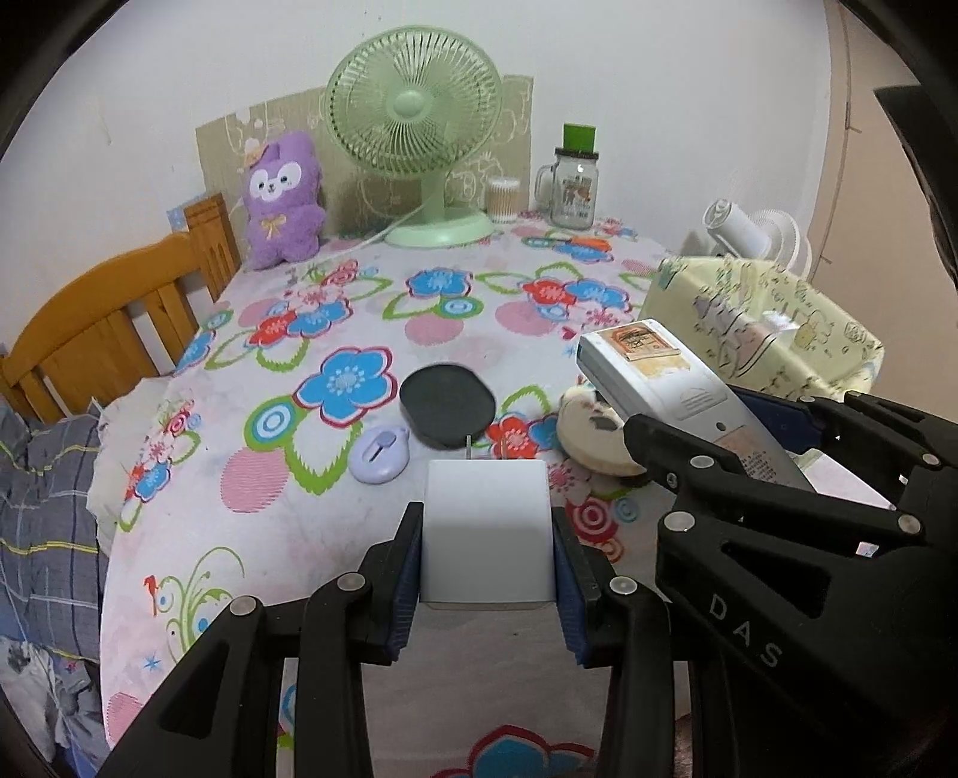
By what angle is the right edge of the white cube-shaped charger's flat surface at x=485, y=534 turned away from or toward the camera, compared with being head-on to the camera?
1° toward
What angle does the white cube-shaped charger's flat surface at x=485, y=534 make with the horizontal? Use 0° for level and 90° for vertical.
8°
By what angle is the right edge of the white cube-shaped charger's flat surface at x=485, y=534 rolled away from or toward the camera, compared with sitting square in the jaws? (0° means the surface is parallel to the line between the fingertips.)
2° toward
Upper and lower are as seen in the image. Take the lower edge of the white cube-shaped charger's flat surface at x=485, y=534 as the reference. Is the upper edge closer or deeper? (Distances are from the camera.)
Deeper
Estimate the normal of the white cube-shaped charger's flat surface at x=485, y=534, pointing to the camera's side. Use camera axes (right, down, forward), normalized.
(-0.02, -0.65, -0.76)
